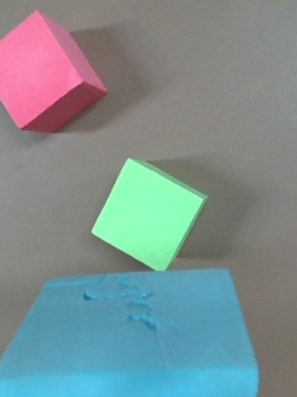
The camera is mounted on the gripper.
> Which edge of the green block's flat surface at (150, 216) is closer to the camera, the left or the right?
right
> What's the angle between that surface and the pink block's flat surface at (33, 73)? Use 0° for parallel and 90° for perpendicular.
1 degree
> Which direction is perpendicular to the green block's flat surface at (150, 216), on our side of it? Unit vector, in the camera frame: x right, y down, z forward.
x=-0.23, y=0.07, z=-0.97
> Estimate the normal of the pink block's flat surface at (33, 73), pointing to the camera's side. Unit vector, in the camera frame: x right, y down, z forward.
x=-0.23, y=0.10, z=-0.97
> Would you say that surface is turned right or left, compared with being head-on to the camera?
left
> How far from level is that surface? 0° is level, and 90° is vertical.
1 degree
